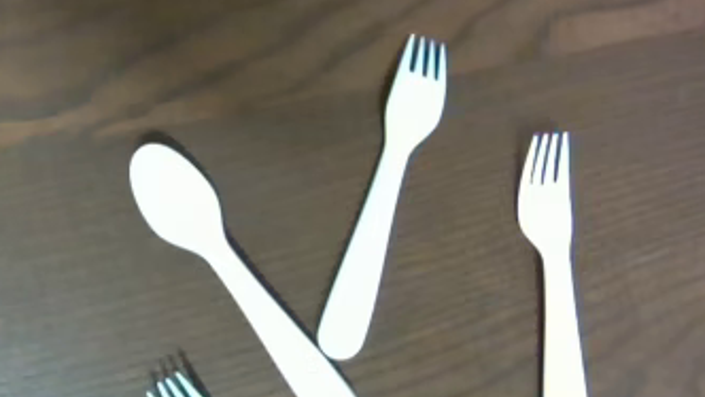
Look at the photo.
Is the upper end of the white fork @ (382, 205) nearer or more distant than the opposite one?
More distant.
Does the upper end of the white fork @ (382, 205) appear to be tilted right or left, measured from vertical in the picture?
Right.
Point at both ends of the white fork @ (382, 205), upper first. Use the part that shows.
(433, 39) and (334, 358)
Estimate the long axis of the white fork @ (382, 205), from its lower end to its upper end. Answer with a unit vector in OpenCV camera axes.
[0.27, -0.94, 0.22]
